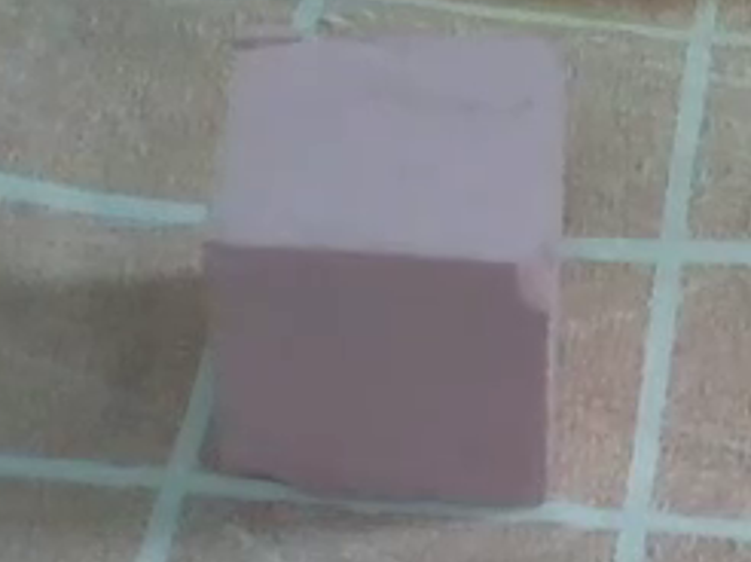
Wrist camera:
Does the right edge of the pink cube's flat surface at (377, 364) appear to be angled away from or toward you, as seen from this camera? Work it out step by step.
Normal (right, down, forward): [-0.12, 0.67, -0.73]
Result: toward me
